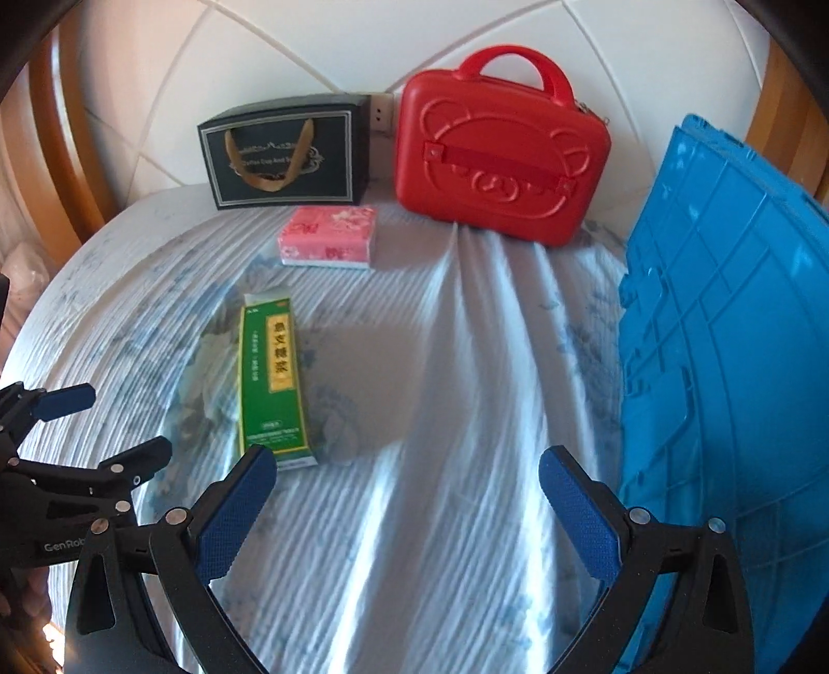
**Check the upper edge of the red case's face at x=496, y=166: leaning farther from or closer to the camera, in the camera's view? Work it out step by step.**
Normal (right, down, forward): [-0.20, 0.75, -0.63]
Result: Closer to the camera

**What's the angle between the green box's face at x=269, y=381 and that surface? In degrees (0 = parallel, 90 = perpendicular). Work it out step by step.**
Normal (right, down, forward): [0.09, -0.58, -0.81]
Other normal: [-0.20, 0.75, -0.63]
Result: 87 deg

